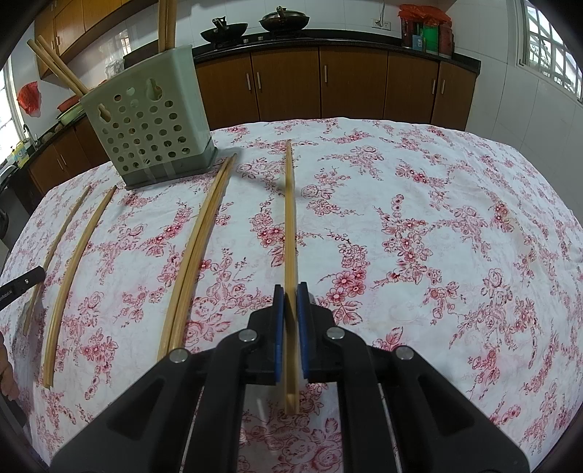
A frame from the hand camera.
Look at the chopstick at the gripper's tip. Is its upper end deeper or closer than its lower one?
deeper
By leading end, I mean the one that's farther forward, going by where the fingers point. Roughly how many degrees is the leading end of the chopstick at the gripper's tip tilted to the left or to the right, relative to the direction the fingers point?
0°
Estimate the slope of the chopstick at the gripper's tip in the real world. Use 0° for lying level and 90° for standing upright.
0°
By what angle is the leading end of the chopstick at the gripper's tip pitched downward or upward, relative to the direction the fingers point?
up by 35°
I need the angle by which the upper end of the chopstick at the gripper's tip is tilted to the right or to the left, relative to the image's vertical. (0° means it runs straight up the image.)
0°
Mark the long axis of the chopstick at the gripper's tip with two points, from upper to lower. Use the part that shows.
column 289, row 140 and column 291, row 414
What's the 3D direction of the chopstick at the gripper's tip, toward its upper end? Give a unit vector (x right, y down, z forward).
(-0.01, -0.76, 0.65)
